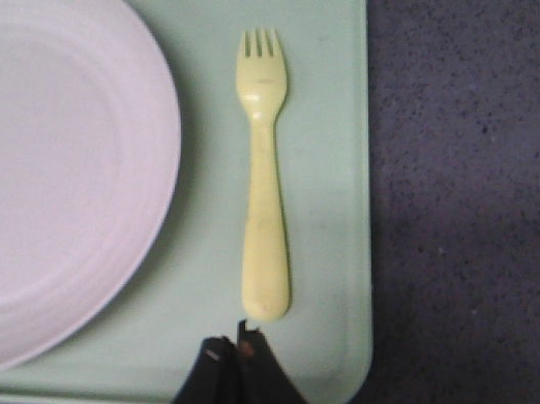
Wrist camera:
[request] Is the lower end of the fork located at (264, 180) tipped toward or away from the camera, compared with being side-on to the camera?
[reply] Toward.
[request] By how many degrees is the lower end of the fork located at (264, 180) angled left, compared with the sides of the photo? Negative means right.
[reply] -2
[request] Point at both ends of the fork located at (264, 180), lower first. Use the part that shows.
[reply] (269, 319) and (259, 30)
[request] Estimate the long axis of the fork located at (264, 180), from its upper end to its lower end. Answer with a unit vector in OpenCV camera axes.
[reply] x=0.04, y=0.95, z=-0.31
